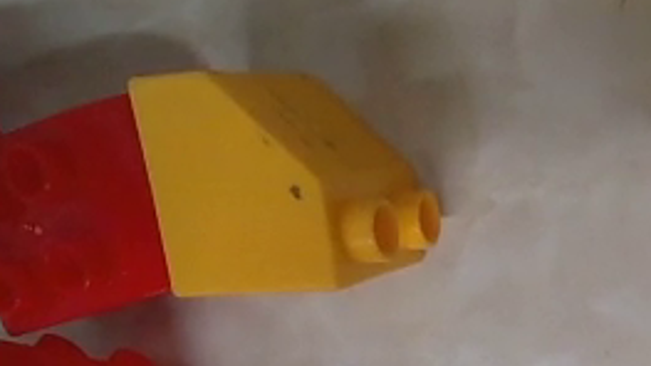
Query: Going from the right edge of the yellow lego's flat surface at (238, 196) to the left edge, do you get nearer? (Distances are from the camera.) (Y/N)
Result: N
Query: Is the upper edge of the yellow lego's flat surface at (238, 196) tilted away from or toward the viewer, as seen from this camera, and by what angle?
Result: 7° toward the viewer
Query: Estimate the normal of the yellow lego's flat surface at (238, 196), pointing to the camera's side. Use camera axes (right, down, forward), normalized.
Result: [-0.49, 0.08, -0.87]
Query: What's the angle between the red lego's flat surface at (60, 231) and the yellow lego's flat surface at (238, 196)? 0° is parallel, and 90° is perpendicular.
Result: 6°
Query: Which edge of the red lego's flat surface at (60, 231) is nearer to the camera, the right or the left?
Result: The right edge
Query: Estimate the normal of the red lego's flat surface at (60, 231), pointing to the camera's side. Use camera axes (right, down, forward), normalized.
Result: [-0.47, -0.02, -0.88]
